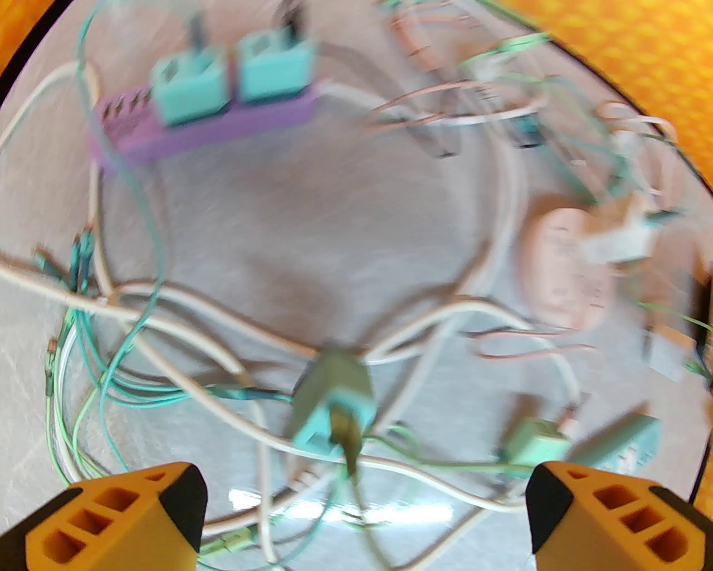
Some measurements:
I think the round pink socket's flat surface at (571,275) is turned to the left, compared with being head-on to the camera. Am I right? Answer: no
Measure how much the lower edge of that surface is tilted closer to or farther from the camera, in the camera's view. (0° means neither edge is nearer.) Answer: 9 degrees closer to the camera
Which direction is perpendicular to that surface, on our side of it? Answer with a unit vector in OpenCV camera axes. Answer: (0.25, -0.08, -0.97)
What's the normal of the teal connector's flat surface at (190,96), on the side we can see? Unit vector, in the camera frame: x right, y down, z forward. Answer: (0.29, 0.95, -0.08)
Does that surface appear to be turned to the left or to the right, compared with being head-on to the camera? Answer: to the right
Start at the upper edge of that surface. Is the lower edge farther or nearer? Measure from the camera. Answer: farther
